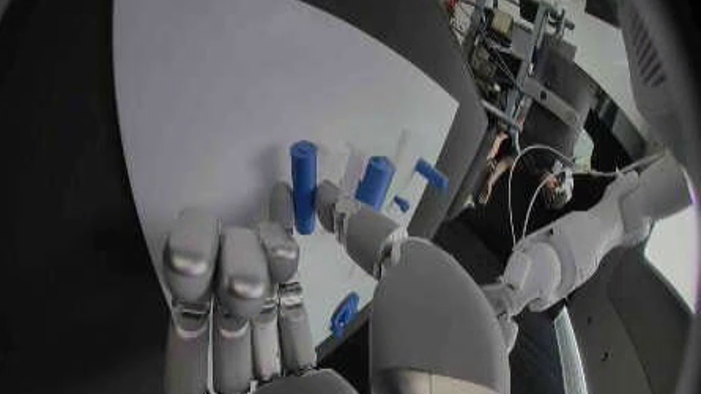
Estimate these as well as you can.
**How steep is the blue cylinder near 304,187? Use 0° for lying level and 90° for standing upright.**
2°

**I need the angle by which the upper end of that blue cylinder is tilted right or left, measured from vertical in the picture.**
3° left

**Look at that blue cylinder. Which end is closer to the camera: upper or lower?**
The upper end

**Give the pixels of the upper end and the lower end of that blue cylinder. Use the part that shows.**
302,141 and 307,234

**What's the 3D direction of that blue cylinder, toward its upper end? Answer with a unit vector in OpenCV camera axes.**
x=0.11, y=-0.73, z=-0.67

